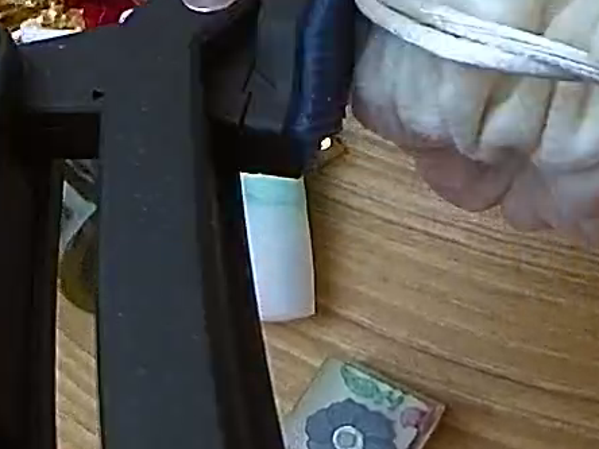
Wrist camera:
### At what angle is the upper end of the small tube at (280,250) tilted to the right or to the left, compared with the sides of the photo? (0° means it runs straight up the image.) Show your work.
Ends: upper (273,175); lower (290,324)
Result: 6 degrees to the left.

